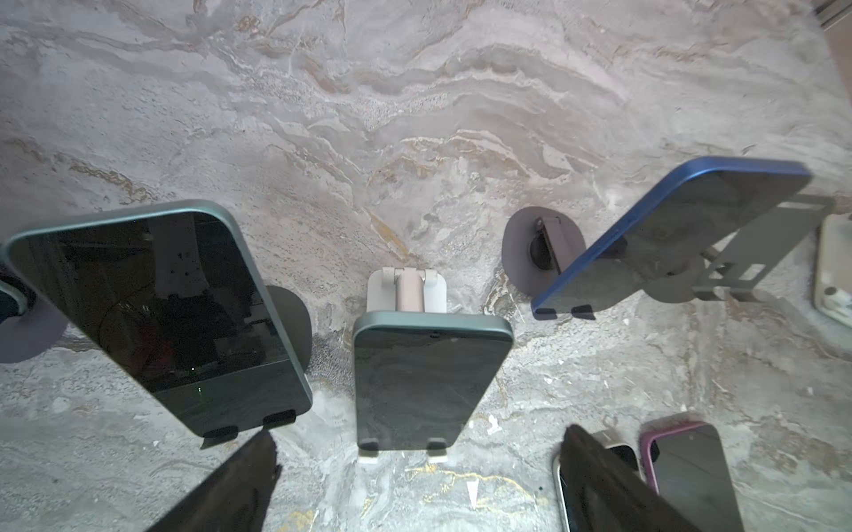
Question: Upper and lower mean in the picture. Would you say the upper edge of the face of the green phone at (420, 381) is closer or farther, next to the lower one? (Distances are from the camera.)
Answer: Closer

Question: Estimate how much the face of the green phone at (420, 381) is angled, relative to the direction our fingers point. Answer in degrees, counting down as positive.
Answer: 19

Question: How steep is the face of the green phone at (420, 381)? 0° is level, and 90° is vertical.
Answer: 57°

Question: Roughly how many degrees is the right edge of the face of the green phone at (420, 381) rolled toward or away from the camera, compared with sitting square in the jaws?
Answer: 2° away from the camera

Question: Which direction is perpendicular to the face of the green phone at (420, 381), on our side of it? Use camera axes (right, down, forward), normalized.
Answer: [0.06, 0.69, -0.72]

